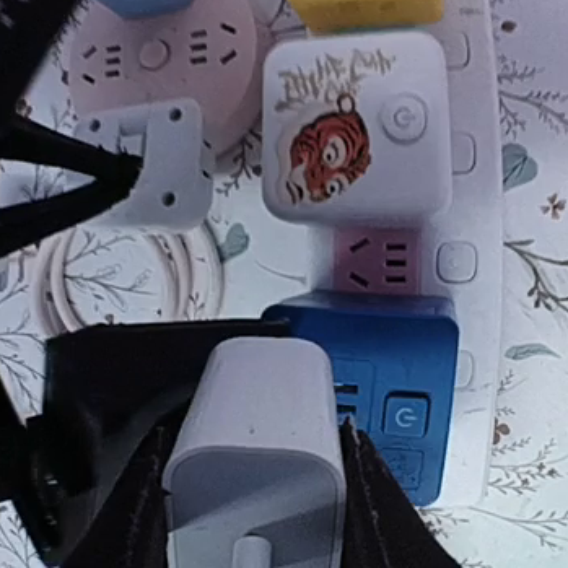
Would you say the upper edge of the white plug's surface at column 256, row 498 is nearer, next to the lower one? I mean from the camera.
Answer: yep
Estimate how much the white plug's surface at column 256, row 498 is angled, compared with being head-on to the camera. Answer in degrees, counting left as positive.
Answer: 3
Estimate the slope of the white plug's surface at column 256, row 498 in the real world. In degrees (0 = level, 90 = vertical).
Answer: 19°
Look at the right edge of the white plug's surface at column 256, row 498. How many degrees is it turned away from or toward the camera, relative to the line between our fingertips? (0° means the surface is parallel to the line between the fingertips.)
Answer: 3° toward
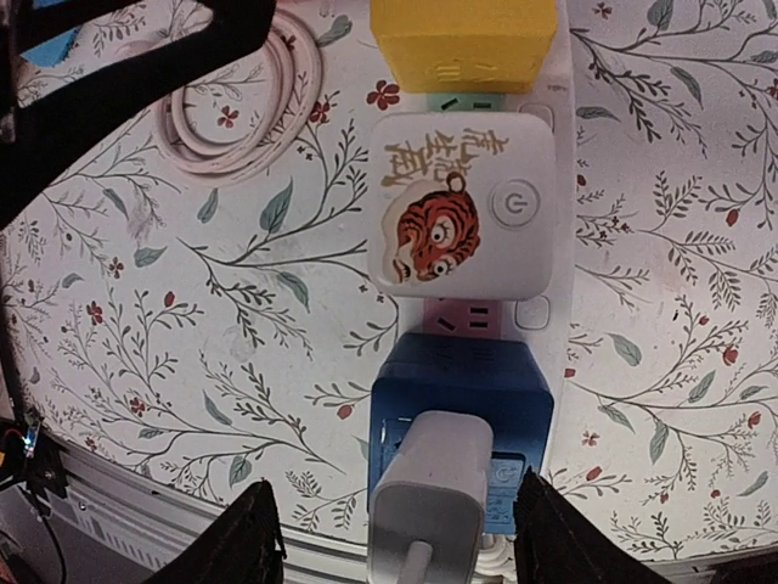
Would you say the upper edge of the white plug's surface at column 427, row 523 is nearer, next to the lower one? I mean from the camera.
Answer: yep
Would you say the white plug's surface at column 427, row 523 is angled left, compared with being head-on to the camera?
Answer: yep
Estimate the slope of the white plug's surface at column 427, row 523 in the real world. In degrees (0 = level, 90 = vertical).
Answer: 4°
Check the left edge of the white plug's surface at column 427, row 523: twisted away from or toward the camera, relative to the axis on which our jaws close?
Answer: away
